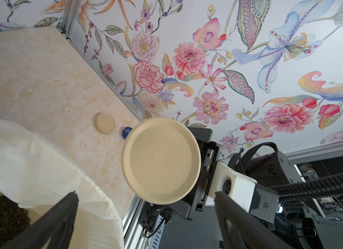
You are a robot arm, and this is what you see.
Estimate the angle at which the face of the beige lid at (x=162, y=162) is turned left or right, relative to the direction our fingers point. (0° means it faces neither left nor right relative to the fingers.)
Left by 4°.
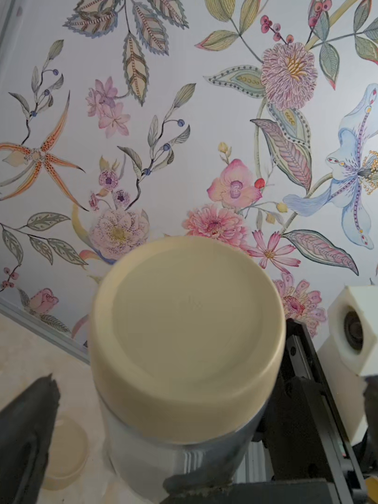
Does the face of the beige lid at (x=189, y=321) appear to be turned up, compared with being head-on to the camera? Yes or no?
Yes.
